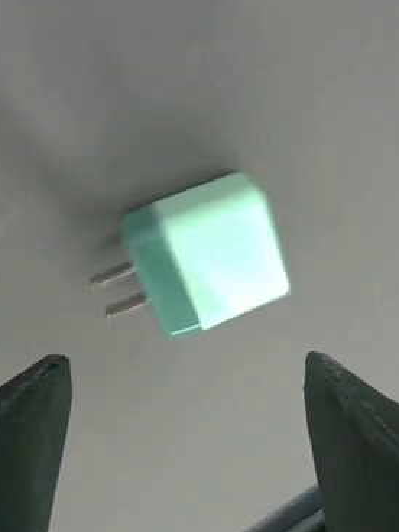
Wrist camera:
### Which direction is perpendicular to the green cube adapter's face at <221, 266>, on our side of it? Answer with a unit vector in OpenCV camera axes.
(0.18, 0.37, -0.91)

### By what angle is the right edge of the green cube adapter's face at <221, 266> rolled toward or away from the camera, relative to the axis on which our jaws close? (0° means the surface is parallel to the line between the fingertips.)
10° away from the camera.

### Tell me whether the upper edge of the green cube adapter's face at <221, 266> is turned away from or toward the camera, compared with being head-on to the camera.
Toward the camera.

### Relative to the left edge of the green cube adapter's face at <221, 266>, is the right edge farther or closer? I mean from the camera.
Farther.

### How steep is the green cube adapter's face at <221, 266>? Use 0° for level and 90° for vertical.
3°.

